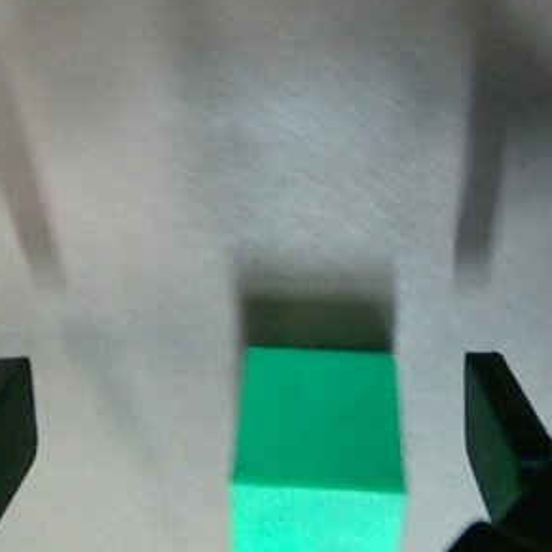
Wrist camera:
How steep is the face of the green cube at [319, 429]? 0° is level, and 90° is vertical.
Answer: 85 degrees
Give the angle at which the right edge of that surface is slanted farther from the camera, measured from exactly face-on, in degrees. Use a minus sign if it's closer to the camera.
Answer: 5
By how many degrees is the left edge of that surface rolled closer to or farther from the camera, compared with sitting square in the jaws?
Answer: Closer to the camera by 3 degrees
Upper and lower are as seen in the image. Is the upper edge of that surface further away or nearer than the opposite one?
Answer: Further away
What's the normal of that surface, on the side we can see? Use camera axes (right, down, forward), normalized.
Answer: [0.03, -0.79, -0.61]
